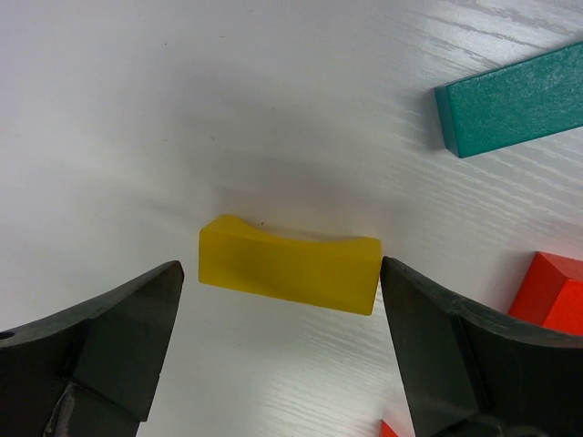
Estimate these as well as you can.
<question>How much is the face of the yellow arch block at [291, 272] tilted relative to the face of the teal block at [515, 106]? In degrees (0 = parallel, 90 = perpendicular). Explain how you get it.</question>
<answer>Normal (right, down, forward): [-0.19, 0.25, -0.95]
Other normal: [-0.19, 0.33, -0.93]
Result: 5 degrees</answer>
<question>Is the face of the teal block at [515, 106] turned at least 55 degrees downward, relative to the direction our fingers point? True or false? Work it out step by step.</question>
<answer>Normal (right, down, forward): [-0.19, 0.33, -0.93]
Fingers: [0.00, -0.76, 0.65]
Result: false</answer>
